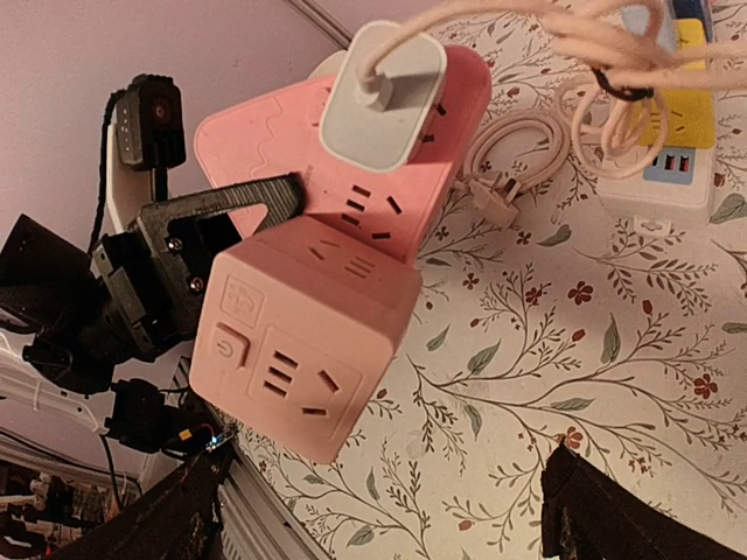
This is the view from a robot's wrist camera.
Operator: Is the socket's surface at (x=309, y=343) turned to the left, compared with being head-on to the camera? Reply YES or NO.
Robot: YES
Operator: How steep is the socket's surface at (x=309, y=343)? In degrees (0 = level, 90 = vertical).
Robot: 53 deg
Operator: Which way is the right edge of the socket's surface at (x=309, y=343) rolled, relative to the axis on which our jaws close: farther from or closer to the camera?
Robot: closer to the camera
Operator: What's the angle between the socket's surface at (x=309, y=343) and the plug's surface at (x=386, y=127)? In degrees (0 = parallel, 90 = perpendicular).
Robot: 3 deg
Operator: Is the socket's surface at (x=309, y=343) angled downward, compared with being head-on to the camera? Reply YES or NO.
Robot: YES
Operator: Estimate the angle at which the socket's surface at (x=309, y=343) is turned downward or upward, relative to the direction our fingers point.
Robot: upward by 8 deg
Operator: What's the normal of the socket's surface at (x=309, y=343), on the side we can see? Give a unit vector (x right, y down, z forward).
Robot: (-0.20, 0.31, -0.93)
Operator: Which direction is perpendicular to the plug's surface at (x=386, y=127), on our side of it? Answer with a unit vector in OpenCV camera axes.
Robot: (-0.16, 0.35, -0.92)
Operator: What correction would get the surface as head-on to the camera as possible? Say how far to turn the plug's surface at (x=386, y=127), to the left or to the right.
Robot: turn it to the right by 7 deg
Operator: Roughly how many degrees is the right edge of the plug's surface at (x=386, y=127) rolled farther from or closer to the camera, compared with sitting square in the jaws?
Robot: closer to the camera by 9 deg
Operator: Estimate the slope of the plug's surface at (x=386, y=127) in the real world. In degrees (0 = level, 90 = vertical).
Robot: 56 deg
